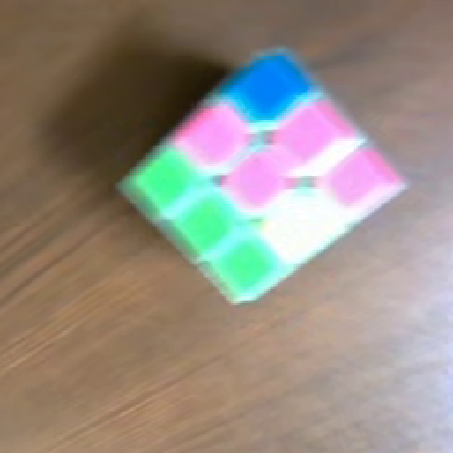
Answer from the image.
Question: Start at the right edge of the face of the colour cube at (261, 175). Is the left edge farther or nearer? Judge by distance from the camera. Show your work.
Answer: Normal (right, down, forward): x=0.13, y=0.12, z=-0.98
Result: nearer

